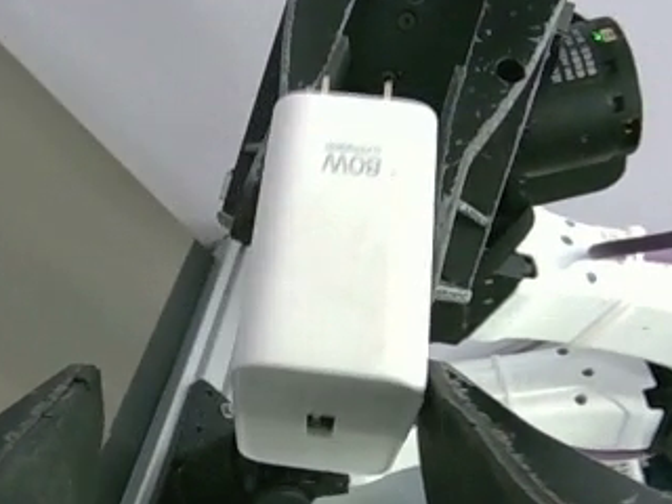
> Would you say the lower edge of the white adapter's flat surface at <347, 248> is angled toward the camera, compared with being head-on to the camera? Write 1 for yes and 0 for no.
1
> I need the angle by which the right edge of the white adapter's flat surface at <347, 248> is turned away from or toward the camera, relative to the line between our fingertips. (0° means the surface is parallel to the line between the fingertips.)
0°
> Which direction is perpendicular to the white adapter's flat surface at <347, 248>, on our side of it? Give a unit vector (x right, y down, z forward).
[0.08, -0.48, -0.87]
